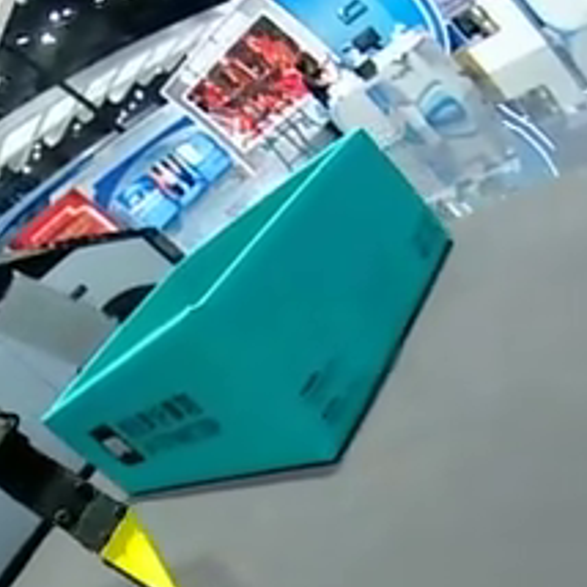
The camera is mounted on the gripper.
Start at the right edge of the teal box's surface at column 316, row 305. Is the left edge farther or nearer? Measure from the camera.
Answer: Nearer
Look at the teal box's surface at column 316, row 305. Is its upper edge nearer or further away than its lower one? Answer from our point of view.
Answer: Further away
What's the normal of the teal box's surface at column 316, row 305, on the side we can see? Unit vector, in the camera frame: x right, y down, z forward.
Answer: (0.64, -0.31, -0.70)
